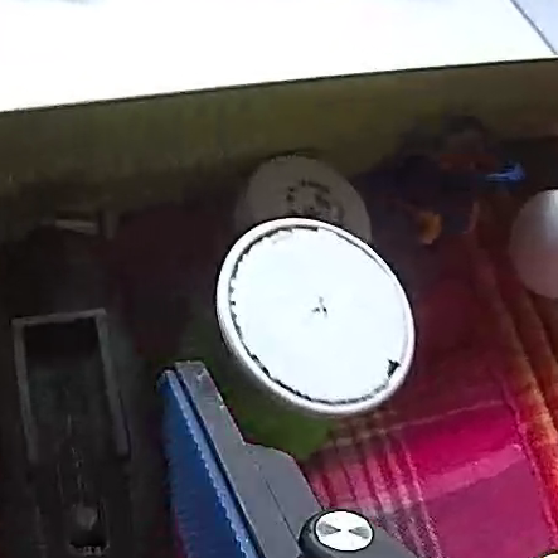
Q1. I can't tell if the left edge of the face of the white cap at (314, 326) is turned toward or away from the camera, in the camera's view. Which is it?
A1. Toward

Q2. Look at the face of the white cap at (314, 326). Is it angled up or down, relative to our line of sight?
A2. Up

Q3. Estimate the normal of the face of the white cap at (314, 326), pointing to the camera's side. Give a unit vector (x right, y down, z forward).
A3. (0.38, -0.50, -0.78)

